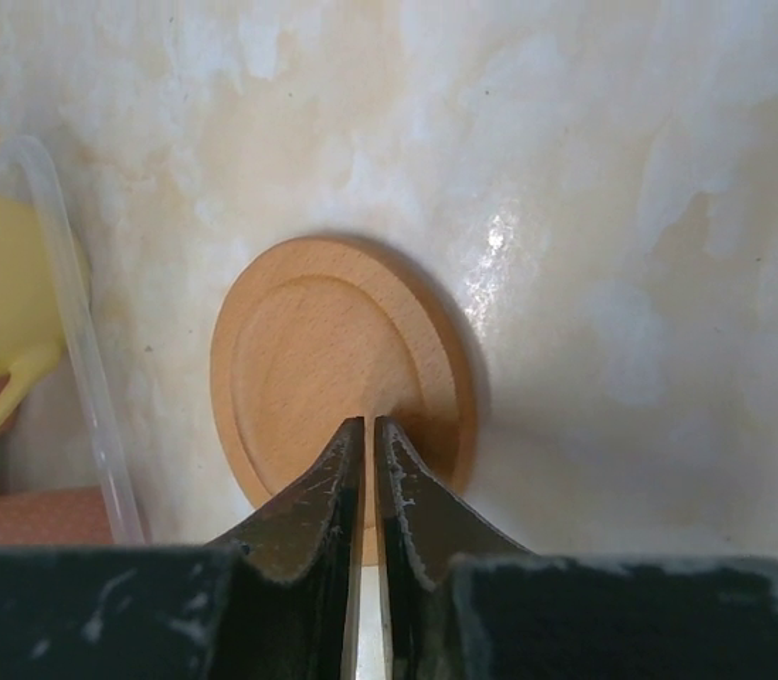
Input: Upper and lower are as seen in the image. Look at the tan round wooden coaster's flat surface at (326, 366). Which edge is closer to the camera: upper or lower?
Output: Upper.
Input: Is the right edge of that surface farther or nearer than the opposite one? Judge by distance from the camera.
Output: Nearer.
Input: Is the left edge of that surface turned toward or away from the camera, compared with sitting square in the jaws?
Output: Away.
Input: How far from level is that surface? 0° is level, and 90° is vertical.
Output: 2°.
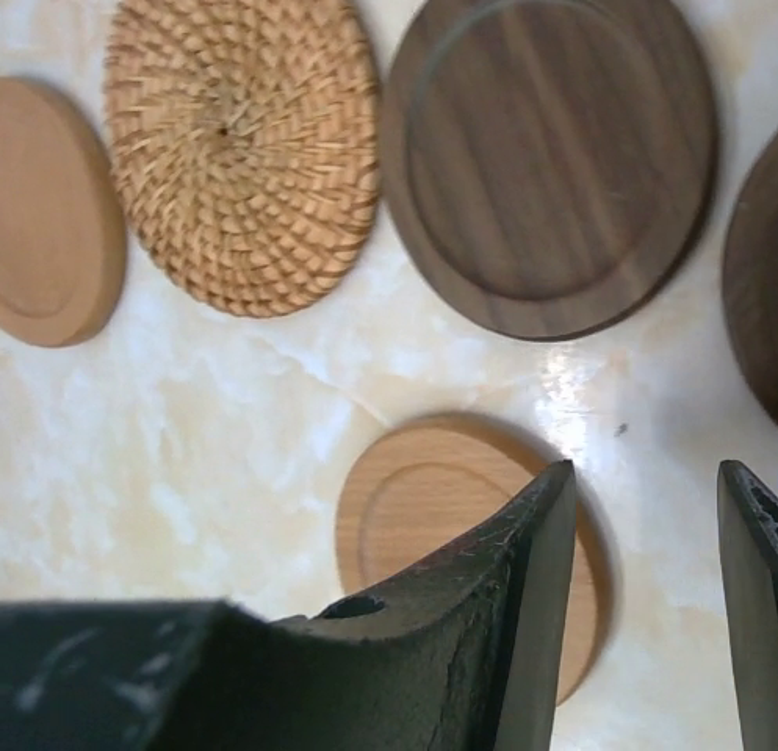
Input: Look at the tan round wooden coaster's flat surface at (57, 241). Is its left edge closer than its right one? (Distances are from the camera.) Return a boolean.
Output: False
